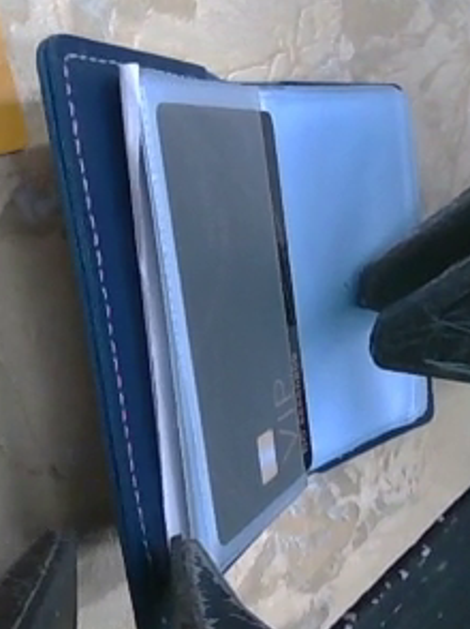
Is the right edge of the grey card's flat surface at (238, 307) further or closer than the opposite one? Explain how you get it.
Normal (right, down, forward): [0.89, -0.06, -0.46]
Result: Further.
